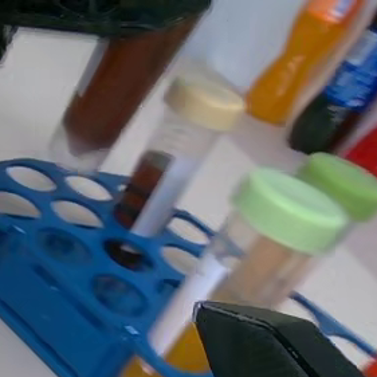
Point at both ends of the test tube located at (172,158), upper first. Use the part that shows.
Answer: (217,77) and (131,230)
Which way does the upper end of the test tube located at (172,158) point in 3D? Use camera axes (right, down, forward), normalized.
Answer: [0.46, -0.81, -0.36]
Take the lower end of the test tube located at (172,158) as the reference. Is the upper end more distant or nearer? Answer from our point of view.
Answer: nearer
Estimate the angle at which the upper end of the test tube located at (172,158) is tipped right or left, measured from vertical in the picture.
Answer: right by 29°
